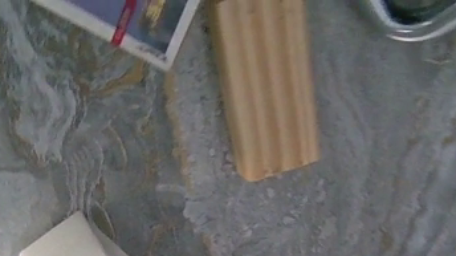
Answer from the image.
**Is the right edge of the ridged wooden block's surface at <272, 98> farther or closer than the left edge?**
Farther.

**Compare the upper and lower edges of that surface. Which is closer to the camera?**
Upper.

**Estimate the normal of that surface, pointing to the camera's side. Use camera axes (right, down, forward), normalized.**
x=0.33, y=0.21, z=-0.92

